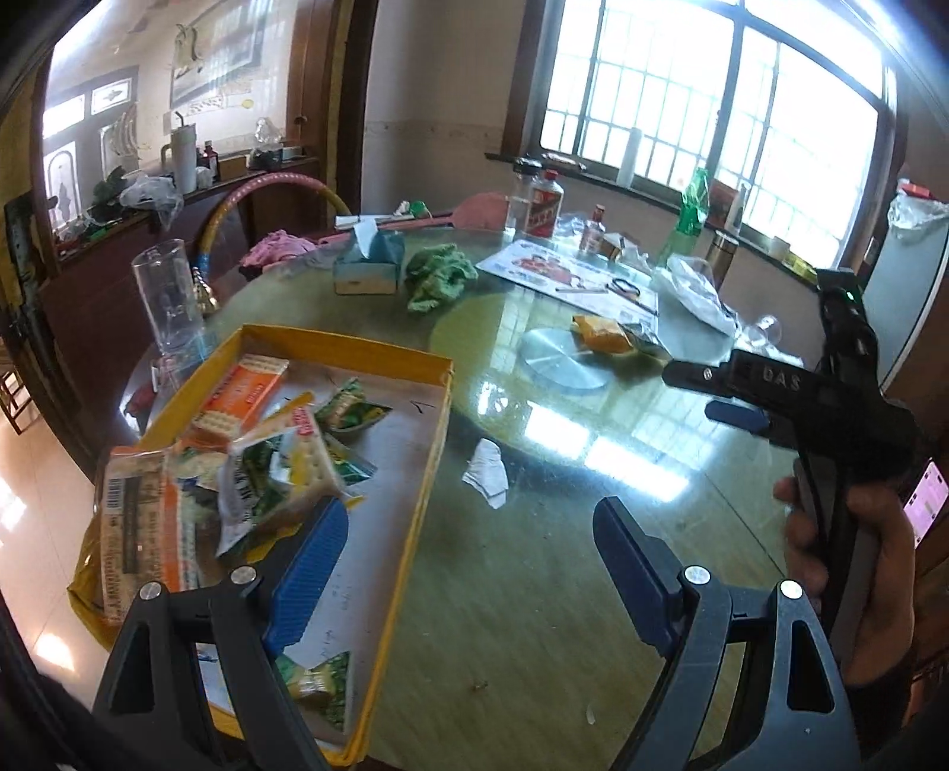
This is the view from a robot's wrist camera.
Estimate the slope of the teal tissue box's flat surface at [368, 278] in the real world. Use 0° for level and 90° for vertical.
87°

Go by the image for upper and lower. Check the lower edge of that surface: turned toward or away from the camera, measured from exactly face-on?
away

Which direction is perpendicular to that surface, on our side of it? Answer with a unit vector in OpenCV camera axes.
(0.14, 0.66, -0.74)

